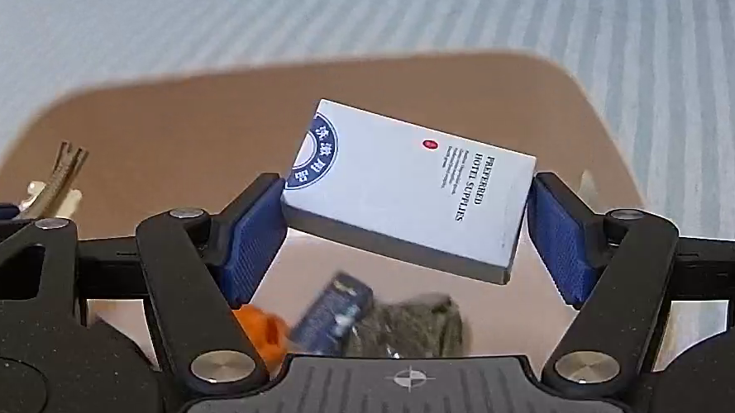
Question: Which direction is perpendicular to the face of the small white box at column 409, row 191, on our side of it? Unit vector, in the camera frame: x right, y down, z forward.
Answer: x=-0.10, y=-0.31, z=-0.95

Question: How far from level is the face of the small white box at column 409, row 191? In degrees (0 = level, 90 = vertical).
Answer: 21°

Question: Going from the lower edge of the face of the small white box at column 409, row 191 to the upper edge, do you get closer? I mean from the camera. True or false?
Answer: false

